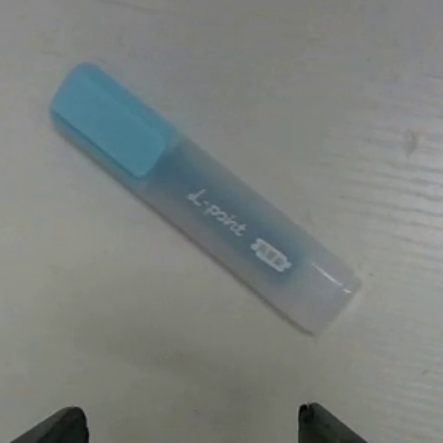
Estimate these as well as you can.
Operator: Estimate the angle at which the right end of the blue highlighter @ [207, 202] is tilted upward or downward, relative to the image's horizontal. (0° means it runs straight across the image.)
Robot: downward by 39°
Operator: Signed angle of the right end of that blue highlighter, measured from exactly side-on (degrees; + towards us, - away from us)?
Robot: 8
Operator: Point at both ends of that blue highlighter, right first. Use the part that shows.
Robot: [341, 312] and [60, 84]
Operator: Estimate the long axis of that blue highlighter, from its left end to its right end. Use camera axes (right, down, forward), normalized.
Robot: [0.78, 0.62, -0.09]
